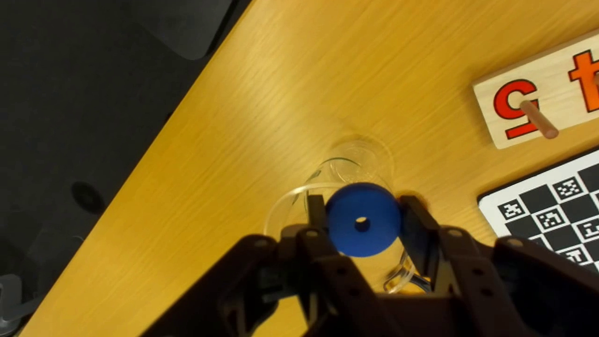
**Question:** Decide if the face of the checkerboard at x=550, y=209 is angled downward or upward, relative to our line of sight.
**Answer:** down

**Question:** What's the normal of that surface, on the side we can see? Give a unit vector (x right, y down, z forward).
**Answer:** (-0.30, 0.43, -0.85)

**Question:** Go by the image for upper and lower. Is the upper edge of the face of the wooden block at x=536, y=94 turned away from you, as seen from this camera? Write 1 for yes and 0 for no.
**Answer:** 0

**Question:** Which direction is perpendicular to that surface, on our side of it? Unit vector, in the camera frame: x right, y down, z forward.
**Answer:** (-0.26, 0.46, -0.85)

